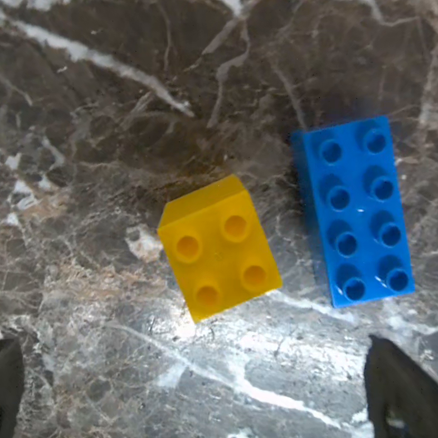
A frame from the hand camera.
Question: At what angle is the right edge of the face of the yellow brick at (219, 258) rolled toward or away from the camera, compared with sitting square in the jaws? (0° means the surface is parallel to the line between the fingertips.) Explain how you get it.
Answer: Normal (right, down, forward): [0.08, 0.20, -0.98]
Line between the fingertips: [1.00, -0.01, 0.07]
Result: Away from the camera by 1 deg.

